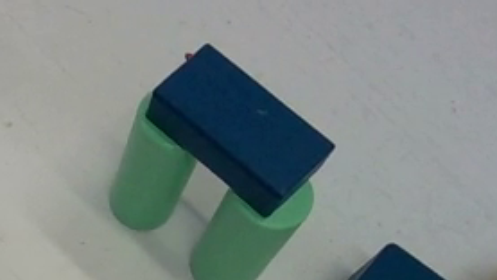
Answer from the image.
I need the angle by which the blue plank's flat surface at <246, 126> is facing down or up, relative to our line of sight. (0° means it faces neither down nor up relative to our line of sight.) 37° up
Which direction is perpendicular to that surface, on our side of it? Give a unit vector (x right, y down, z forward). [0.30, -0.57, -0.77]
